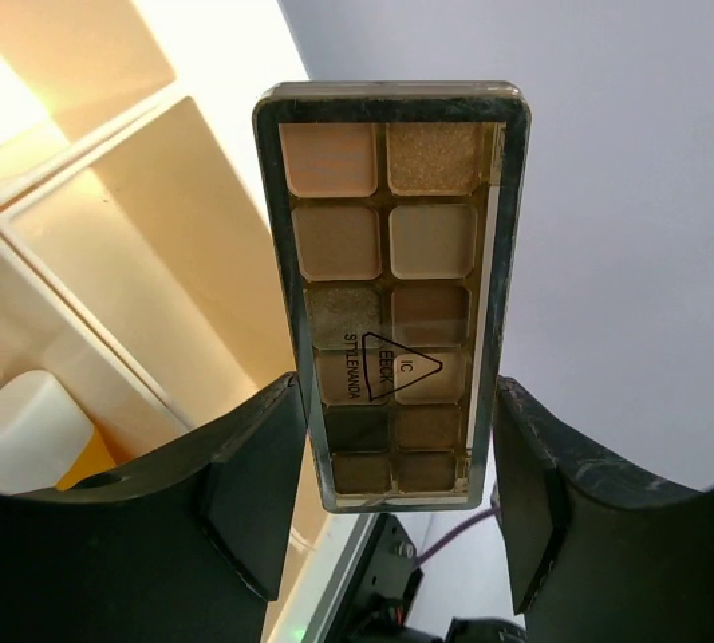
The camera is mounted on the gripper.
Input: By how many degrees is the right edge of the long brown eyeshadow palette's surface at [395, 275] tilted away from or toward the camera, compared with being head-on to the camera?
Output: Toward by 2°
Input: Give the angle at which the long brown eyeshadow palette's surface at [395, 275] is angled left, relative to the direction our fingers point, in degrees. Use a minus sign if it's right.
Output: -1
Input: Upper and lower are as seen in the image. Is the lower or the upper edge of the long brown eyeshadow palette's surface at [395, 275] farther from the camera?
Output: Lower
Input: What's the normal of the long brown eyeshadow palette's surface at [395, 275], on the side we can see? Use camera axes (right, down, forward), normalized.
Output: [-0.08, 0.57, -0.82]
